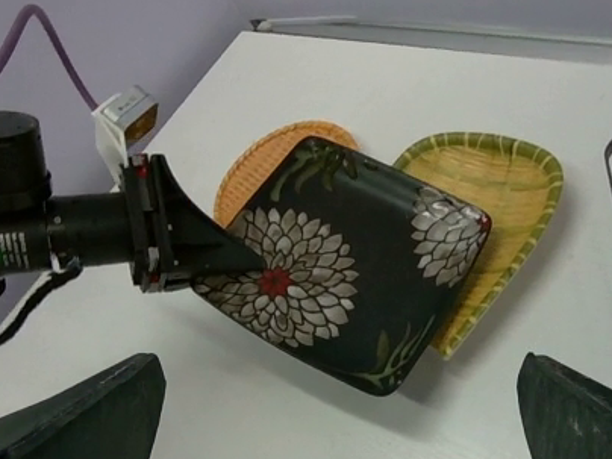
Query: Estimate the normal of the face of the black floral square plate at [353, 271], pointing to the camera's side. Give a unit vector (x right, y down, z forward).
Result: (-0.24, -0.46, -0.85)
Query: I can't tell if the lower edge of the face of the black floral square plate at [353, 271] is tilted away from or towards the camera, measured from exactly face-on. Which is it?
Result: Towards the camera.
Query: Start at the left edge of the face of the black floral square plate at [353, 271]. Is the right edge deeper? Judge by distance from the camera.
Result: No.
